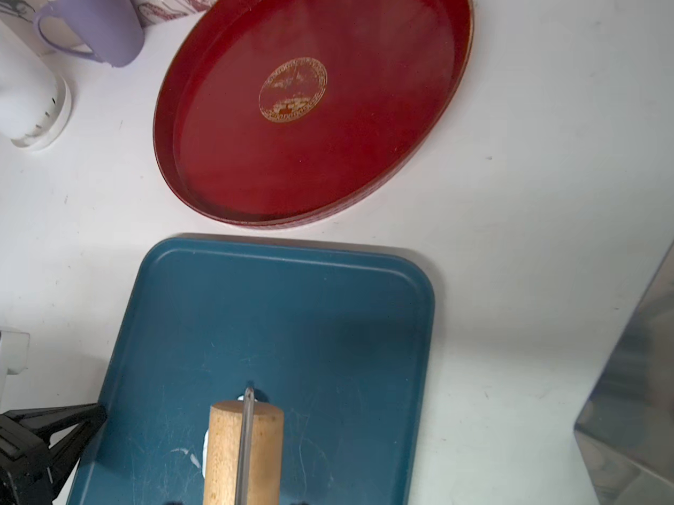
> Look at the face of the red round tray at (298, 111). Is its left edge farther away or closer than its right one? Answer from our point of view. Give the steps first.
Normal (right, down, forward): (-0.17, -0.42, -0.89)
Result: farther away
